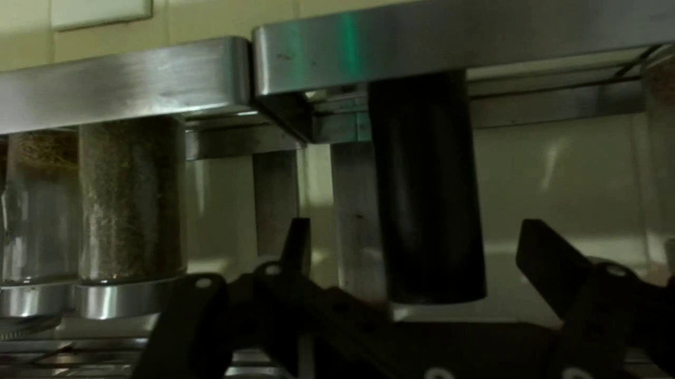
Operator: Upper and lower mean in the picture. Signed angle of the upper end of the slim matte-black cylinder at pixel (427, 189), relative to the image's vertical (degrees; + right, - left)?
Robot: -6
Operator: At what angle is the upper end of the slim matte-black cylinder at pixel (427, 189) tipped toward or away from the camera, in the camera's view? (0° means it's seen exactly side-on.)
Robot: away by 1°
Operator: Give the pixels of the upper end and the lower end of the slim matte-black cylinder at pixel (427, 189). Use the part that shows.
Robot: (415, 75) and (439, 303)
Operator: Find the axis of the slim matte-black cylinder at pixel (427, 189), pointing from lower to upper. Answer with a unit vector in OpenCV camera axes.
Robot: [-0.10, -0.99, 0.04]
